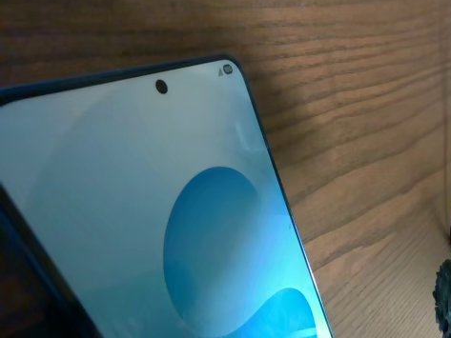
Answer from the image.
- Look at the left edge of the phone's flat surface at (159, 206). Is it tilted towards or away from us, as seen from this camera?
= Towards us.
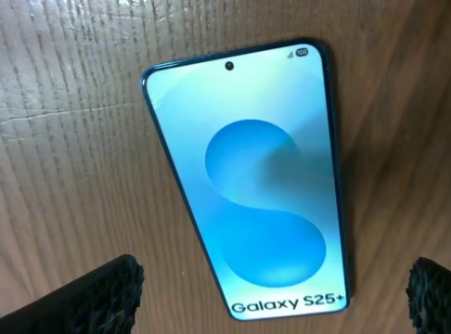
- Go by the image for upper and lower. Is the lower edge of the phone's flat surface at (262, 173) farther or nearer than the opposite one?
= Farther.
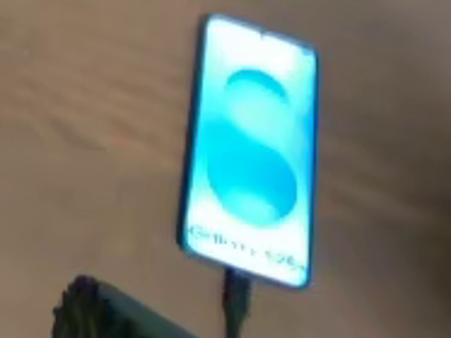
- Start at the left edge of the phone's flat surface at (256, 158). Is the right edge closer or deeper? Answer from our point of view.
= Deeper.
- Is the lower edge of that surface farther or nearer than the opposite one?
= Nearer.
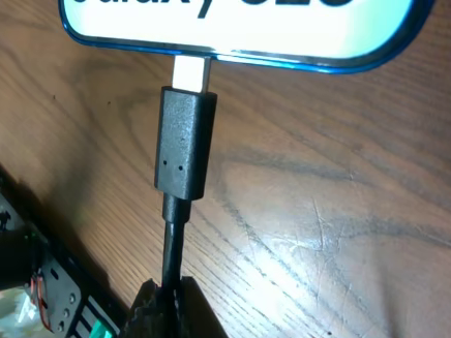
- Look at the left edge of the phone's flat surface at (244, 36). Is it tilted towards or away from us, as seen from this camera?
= Away from us.
